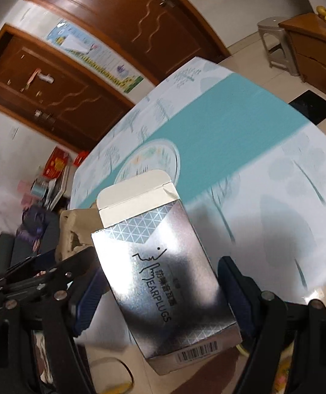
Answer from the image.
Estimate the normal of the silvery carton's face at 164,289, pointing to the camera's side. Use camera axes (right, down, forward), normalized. [-0.01, -0.37, -0.93]
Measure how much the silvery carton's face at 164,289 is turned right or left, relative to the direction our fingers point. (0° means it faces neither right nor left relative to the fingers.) left by 1°
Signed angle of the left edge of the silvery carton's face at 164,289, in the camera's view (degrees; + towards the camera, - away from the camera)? 0
